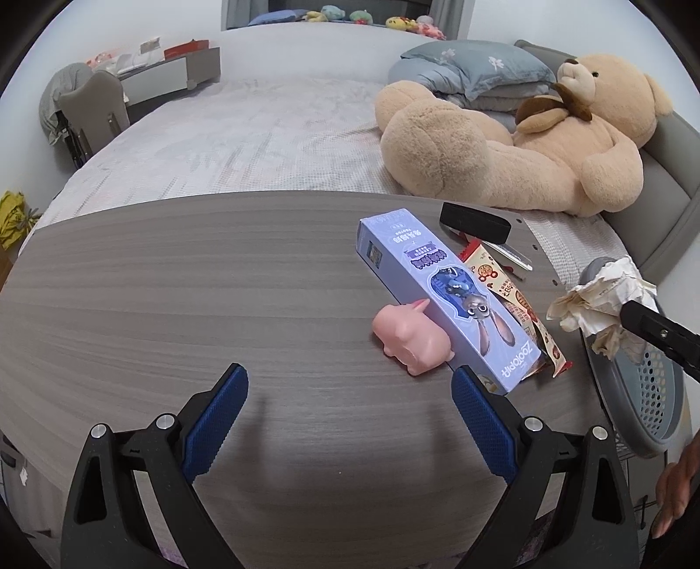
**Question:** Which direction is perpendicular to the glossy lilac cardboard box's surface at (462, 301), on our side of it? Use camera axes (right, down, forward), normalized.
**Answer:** x=0.09, y=-0.61, z=-0.79

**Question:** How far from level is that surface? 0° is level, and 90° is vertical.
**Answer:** 0 deg

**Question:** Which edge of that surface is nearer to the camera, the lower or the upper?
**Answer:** the lower edge

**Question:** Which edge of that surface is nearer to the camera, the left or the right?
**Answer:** the left edge

